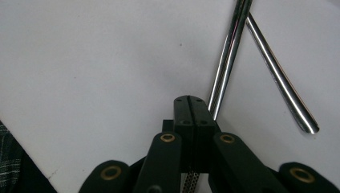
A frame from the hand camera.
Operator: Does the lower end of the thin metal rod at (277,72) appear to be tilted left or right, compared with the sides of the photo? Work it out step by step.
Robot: Ends: lower (313,134); upper (245,15)
Result: right
